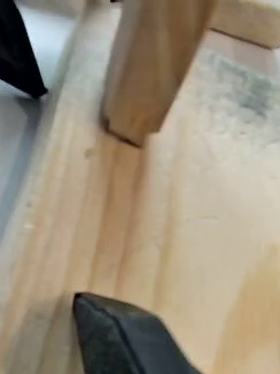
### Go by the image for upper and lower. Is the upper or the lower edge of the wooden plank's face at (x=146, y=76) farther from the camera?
the lower edge

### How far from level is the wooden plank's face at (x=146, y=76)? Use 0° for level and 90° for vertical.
80°

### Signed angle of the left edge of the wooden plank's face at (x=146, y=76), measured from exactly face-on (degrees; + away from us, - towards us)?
-1

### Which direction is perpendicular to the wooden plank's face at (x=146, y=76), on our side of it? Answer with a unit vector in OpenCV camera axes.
[0.00, 0.64, -0.77]

